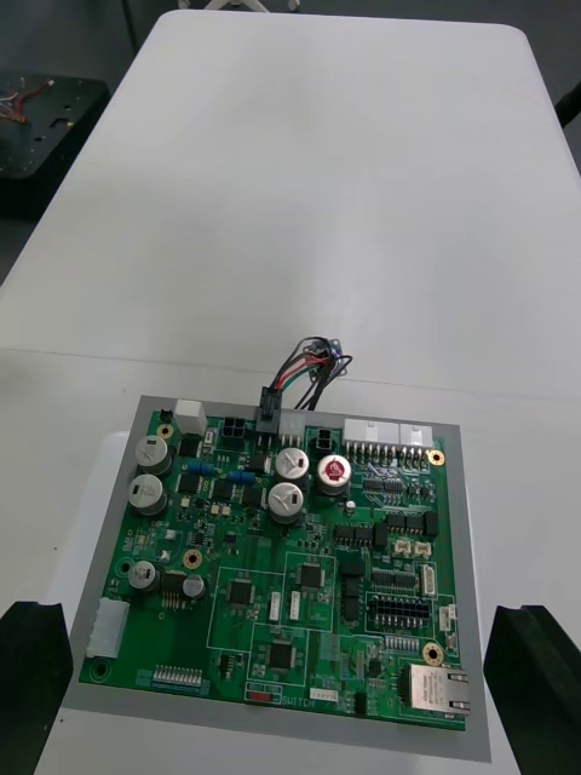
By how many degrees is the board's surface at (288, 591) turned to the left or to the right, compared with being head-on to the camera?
0°
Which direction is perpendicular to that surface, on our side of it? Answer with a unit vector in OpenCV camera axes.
[0.01, -0.50, -0.87]
